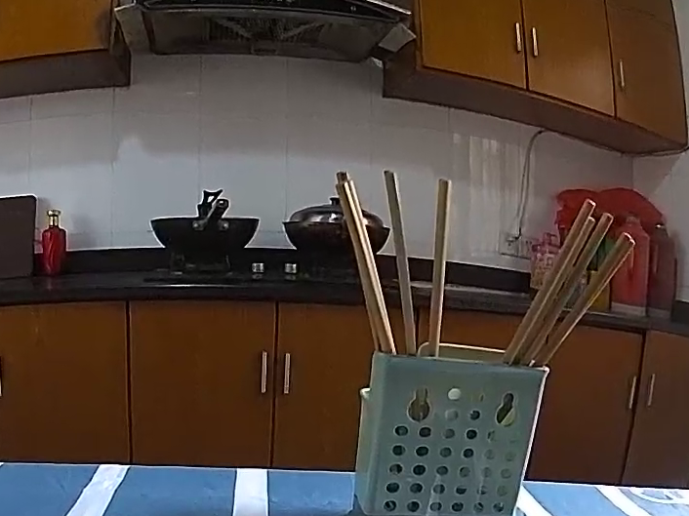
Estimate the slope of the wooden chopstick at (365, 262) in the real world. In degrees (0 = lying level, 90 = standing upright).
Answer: 64 degrees
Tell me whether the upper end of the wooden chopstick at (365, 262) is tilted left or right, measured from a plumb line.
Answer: Left
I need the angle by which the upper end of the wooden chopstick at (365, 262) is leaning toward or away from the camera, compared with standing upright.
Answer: Toward the camera by 21 degrees
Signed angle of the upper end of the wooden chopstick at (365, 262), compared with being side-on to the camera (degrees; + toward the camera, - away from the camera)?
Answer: 20
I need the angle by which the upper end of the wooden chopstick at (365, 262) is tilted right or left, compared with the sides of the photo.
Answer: Left by 14 degrees
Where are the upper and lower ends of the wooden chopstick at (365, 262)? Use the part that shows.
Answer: (341, 171) and (386, 355)
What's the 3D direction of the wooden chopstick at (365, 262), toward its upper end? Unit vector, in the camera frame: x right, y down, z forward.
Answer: (-0.23, -0.92, -0.31)
